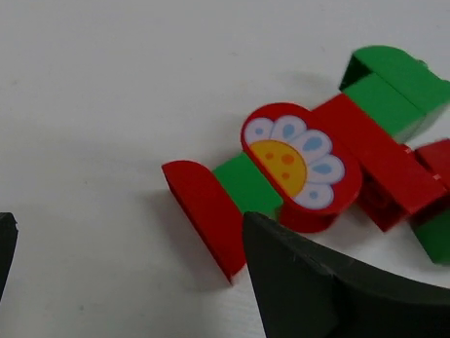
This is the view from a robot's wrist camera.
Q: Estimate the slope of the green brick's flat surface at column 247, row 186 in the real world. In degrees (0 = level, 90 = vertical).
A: 9 degrees
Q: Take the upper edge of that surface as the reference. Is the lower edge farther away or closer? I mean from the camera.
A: Closer
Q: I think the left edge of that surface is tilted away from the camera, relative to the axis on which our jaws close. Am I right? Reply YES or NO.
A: YES
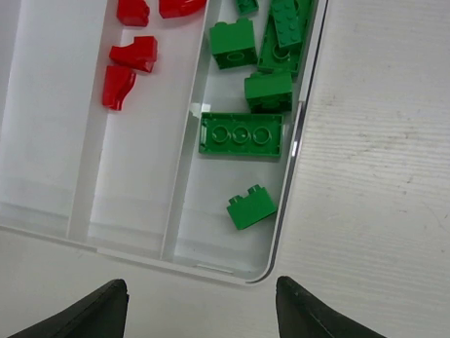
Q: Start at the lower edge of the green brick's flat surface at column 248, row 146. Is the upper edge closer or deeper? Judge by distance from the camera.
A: Deeper
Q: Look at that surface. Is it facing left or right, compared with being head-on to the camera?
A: Left
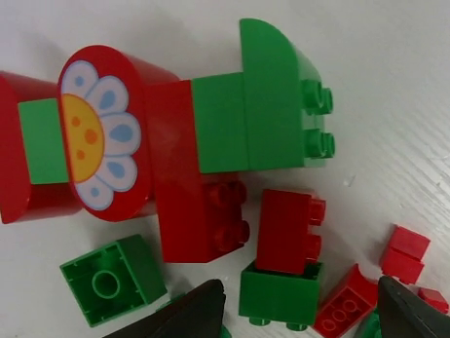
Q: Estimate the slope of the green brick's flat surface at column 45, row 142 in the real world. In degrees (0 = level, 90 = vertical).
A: 9 degrees
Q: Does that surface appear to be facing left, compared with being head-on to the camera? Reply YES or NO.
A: YES
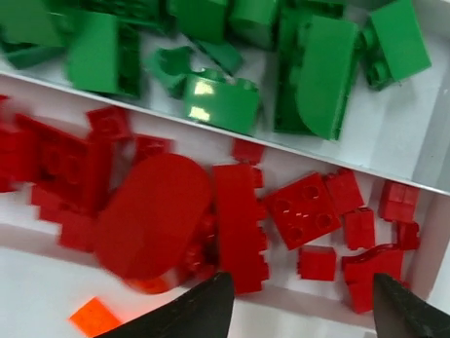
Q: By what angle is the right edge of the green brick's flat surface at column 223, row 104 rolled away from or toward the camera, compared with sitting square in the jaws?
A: 5 degrees away from the camera
